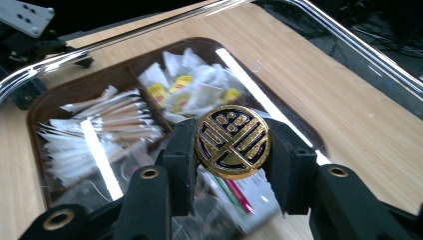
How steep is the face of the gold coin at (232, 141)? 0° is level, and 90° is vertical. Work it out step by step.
Normal (right, down, forward): (-0.09, -0.47, -0.88)
Up: (0.03, -0.57, -0.82)
Result: 10 degrees
